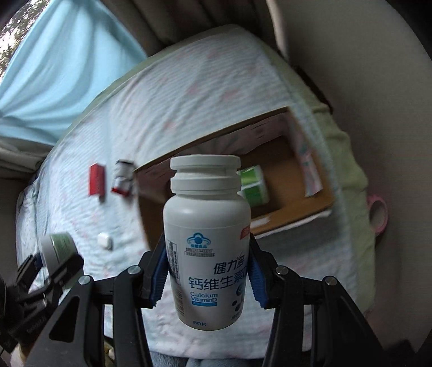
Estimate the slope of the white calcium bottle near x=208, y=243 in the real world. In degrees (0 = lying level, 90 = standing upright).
9 deg.
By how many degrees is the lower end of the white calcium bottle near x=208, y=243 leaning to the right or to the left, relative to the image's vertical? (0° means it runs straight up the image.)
2 deg right.
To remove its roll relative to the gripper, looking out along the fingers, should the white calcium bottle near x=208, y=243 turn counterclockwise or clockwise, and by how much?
Turn it 2 deg CW.
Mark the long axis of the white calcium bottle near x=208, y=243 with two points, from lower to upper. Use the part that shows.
x=211, y=330 and x=204, y=154
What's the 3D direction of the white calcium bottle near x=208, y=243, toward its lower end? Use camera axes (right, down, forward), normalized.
[0.04, 1.00, -0.04]
